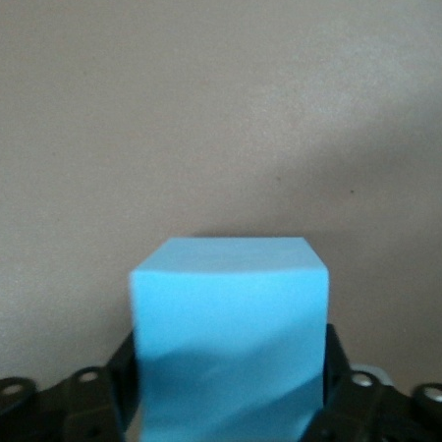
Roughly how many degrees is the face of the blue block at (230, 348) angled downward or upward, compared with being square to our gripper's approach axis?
1 degree down

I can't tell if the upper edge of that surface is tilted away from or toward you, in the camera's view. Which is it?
Toward

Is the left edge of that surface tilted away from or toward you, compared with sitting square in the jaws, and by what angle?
3 degrees toward

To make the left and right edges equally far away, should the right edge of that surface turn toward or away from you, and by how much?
Turn it 1 degree away from me

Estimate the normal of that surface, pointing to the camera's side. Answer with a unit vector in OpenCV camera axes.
(-0.05, 0.14, -0.99)

